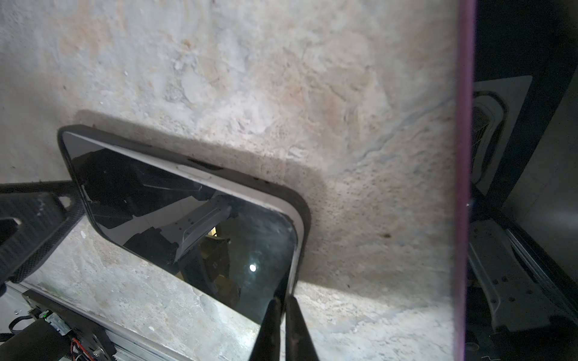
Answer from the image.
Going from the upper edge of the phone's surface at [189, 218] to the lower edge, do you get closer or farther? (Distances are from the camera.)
Farther

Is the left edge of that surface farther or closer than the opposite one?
Farther

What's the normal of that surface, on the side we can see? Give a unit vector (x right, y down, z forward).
(-0.34, 0.36, -0.87)

